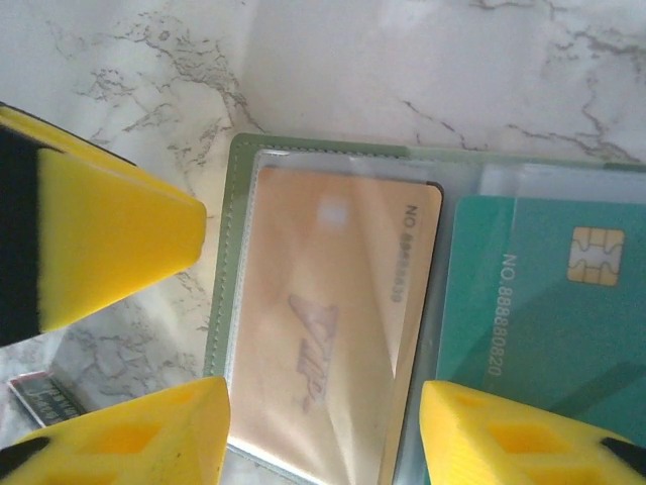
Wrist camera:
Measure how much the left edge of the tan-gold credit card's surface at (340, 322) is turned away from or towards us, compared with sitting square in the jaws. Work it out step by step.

Normal (right, down, forward): [-0.47, 0.01, -0.88]
Line between the fingertips: [1.00, 0.00, -0.01]
Result: 28 degrees away

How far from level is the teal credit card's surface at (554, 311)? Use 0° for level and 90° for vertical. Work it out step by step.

Normal (right, down, forward): [-0.47, -0.01, -0.88]
Up: [-0.47, 0.01, -0.88]
Result: 1 degree

